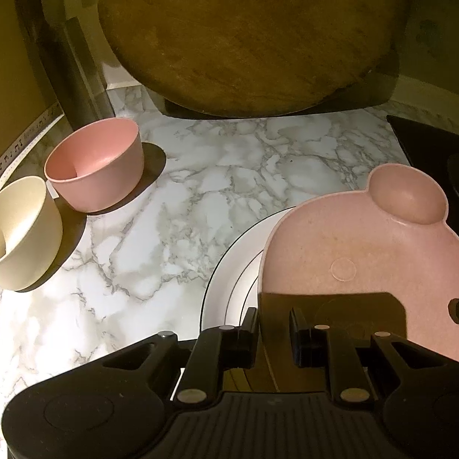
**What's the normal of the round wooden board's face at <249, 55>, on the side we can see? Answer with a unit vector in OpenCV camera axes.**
[0.12, 0.79, -0.60]

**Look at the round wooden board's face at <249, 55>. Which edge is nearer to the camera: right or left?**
left

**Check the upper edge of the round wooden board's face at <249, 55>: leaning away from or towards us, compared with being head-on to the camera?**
towards

